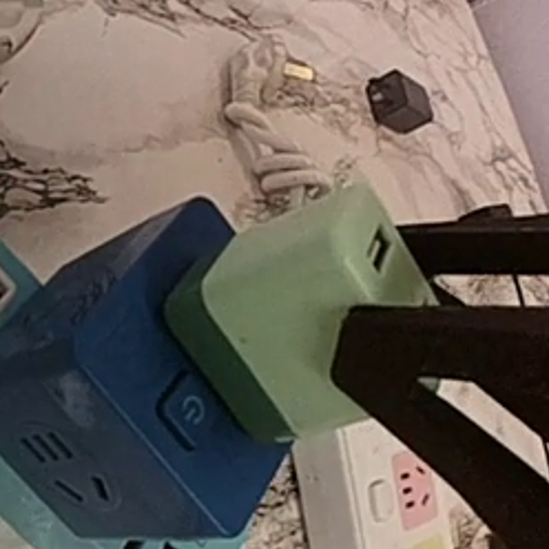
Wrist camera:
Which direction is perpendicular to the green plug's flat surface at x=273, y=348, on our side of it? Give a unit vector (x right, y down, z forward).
[-0.32, 0.49, -0.81]
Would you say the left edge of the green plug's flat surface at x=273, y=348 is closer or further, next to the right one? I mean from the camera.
further
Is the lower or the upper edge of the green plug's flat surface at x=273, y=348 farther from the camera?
lower
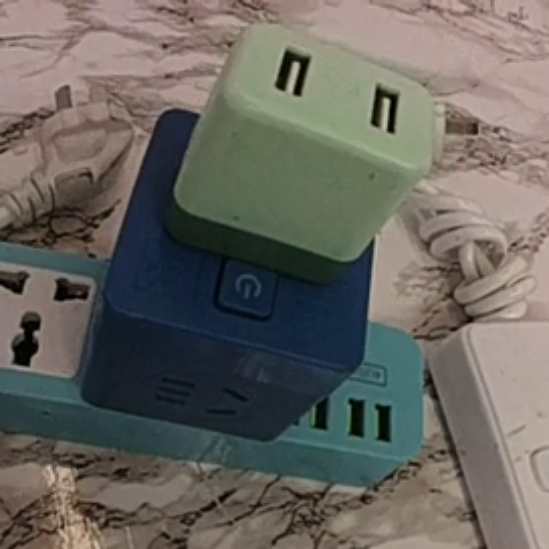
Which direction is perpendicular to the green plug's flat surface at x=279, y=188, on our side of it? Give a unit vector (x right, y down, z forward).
[-0.15, 0.81, -0.56]
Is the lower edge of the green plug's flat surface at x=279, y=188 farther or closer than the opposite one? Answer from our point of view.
farther
